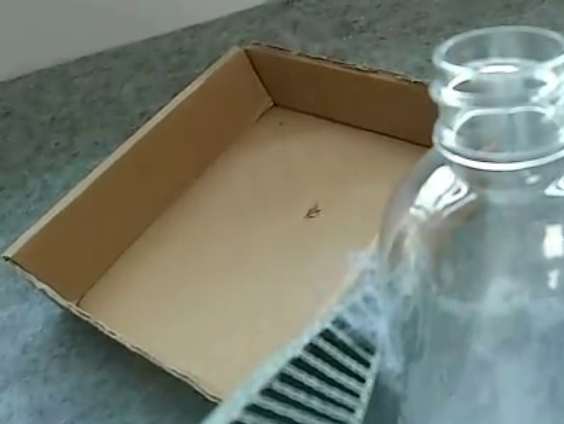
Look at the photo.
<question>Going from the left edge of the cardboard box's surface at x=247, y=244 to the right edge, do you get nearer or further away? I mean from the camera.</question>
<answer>Nearer</answer>
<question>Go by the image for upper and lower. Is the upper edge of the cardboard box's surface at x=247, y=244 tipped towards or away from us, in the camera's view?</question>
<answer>Away</answer>
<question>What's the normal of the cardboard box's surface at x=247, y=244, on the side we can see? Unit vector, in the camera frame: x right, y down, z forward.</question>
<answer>x=-0.36, y=-0.64, z=-0.68</answer>
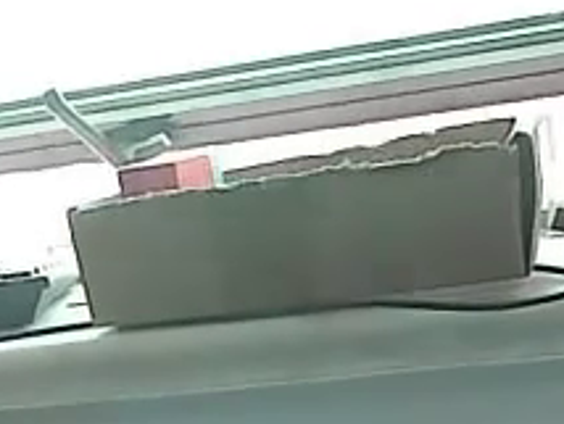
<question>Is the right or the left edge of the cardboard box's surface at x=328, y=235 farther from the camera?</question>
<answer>The left edge</answer>
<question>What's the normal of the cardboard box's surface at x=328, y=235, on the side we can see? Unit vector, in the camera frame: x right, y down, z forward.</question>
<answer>x=-0.23, y=0.14, z=-0.96</answer>
